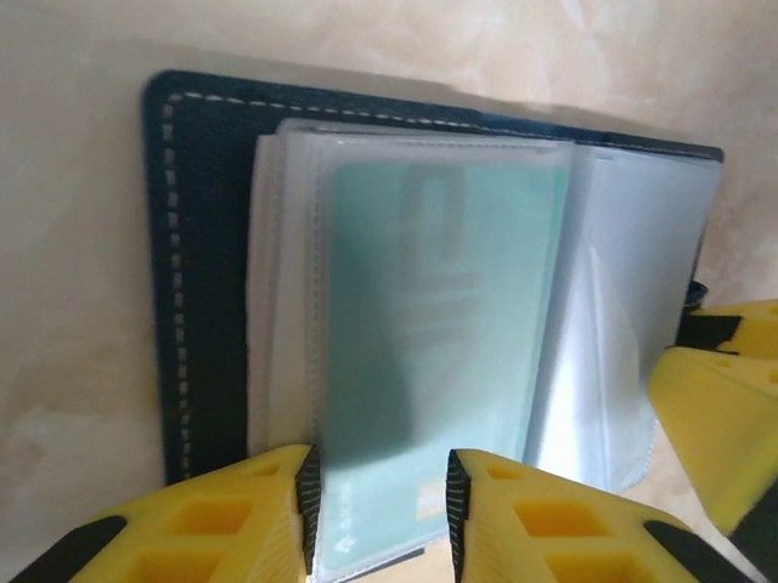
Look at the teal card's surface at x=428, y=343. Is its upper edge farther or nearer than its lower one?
Nearer
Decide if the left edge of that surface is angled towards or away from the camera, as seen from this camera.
Towards
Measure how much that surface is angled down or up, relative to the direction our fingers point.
Up by 7 degrees
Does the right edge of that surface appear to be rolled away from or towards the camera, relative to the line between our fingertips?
Away
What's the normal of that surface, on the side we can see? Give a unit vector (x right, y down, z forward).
[0.51, 0.28, -0.81]
